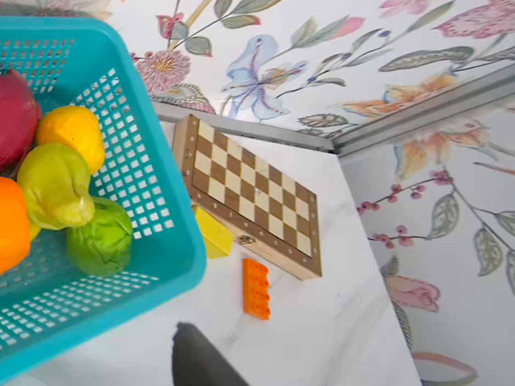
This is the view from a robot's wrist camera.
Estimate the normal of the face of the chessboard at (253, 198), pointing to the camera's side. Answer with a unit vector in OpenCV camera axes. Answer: [0.76, -0.30, -0.57]
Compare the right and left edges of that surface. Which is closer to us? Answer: Left.
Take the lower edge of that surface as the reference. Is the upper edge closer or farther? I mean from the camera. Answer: Farther.
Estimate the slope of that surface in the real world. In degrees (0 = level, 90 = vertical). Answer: 0 degrees.
